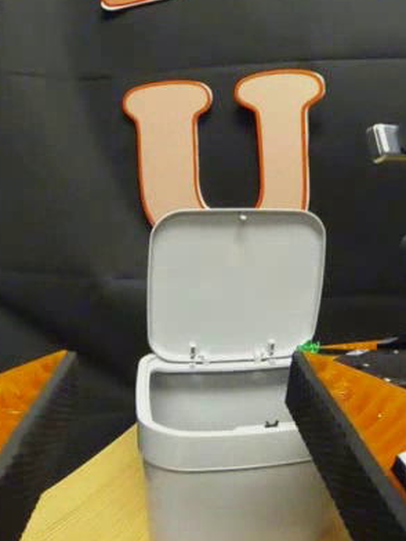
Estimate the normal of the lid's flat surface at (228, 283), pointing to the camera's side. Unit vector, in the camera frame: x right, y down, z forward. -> (0.17, 0.28, -0.94)
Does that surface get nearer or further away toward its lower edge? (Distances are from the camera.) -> Further away
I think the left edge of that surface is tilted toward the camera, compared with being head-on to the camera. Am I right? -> Yes
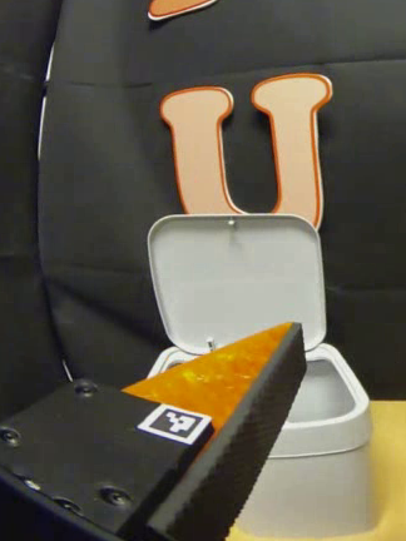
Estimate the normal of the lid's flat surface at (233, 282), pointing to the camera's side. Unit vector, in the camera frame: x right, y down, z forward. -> (-0.07, 0.33, -0.94)
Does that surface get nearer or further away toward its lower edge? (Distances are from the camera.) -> Further away
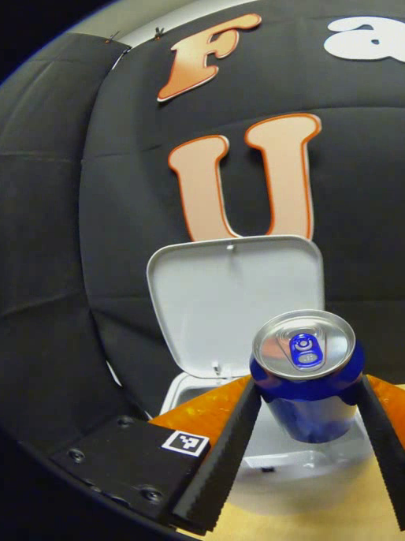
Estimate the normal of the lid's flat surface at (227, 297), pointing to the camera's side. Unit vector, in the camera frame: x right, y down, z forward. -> (-0.12, 0.29, -0.95)
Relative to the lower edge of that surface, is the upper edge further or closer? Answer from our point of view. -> Closer
